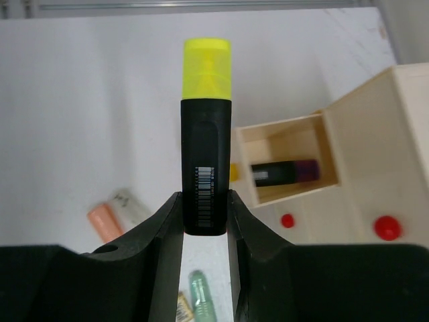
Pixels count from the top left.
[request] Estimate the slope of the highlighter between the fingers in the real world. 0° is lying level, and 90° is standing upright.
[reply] 14°
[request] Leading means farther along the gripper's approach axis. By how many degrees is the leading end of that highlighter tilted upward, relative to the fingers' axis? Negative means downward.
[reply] 43
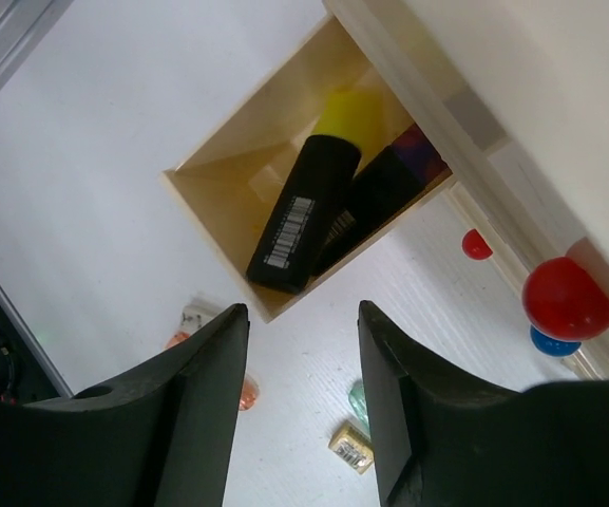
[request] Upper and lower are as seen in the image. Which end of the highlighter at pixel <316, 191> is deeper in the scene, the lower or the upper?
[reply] upper
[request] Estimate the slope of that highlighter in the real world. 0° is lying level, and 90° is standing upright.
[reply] 34°
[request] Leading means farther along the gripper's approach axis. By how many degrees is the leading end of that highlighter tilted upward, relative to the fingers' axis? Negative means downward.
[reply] 15
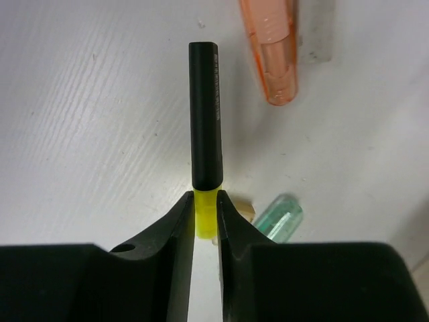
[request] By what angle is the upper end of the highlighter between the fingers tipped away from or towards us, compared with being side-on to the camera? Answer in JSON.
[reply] {"direction": "towards", "degrees": 8}
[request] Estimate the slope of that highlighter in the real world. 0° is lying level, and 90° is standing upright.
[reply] 9°
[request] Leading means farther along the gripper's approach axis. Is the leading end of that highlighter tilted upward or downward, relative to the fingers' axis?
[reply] up
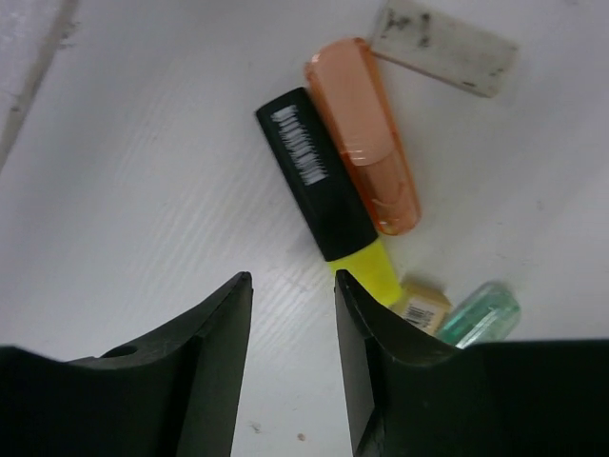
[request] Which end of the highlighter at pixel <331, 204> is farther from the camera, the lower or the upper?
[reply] lower
